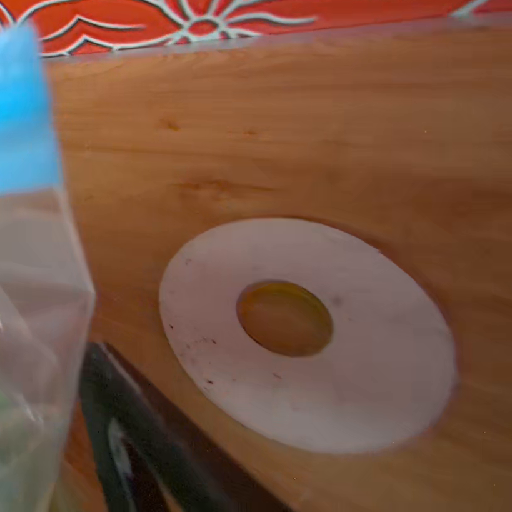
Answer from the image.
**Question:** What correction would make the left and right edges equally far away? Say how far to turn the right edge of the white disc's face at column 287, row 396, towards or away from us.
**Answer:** Turn it away from us by 1°

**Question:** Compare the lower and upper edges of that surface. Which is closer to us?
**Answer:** Lower

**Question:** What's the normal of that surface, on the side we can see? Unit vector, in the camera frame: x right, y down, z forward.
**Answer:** (-0.05, -0.46, -0.88)

